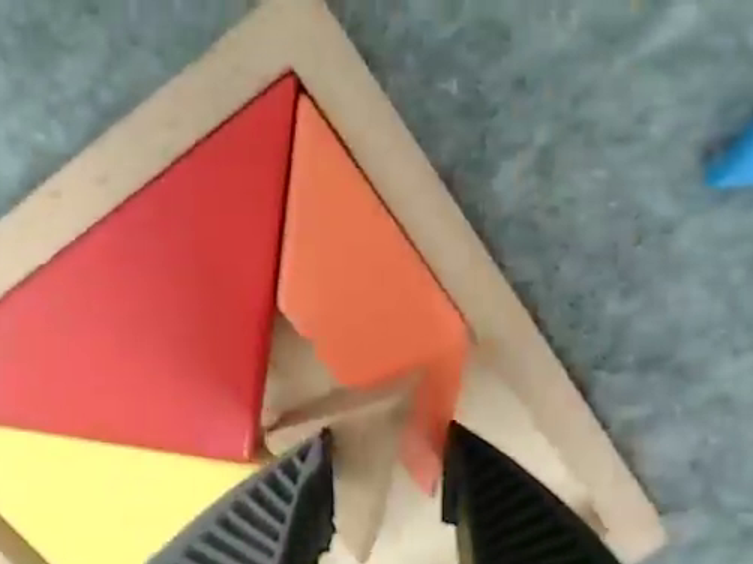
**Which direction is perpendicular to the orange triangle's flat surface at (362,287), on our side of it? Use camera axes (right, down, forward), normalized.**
(-0.01, 0.26, -0.97)

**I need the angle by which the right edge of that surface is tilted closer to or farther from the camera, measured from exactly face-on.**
2° closer

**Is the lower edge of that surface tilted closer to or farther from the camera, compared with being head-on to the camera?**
farther

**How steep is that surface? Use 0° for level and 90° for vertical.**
3°

